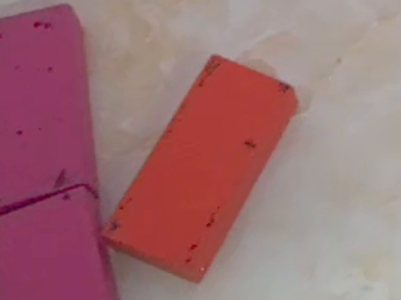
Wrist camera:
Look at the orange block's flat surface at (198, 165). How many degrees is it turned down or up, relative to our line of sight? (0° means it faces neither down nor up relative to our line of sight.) 21 degrees up
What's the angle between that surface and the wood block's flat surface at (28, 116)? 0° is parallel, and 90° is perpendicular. 2 degrees
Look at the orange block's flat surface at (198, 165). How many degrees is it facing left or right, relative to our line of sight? 14 degrees left
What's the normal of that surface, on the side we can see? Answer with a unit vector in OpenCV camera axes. x=-0.23, y=-0.36, z=-0.91
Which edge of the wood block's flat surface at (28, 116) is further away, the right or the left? left
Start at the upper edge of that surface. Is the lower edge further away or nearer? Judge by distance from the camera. nearer
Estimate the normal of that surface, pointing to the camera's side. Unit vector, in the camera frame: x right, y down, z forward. x=-0.20, y=-0.35, z=-0.91
